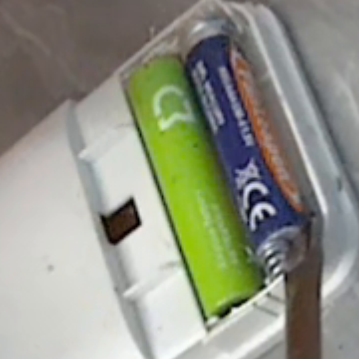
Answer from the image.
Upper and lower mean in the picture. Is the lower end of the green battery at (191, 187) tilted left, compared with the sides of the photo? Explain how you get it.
Ends: lower (235, 309); upper (148, 64)
Result: no
